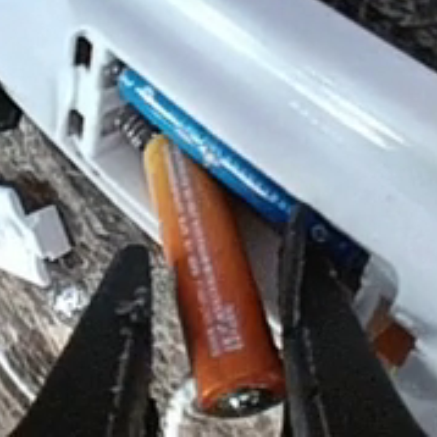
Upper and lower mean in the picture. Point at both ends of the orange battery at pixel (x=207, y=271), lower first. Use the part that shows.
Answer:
(x=251, y=412) and (x=166, y=129)
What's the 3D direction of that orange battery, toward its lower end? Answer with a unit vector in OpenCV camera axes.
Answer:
[0.24, 0.77, -0.59]
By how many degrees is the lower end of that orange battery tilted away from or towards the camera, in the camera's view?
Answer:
34 deg towards the camera.
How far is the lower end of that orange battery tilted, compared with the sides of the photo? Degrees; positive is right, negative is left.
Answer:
17
